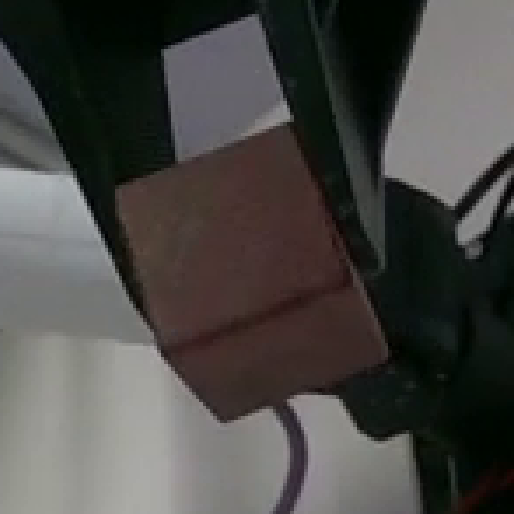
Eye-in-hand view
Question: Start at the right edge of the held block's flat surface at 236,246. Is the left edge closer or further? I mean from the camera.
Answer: Further

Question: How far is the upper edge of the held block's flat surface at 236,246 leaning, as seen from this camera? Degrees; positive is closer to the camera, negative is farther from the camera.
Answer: -27

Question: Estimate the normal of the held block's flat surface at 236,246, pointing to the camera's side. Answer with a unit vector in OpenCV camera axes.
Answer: [-0.26, -0.43, -0.87]

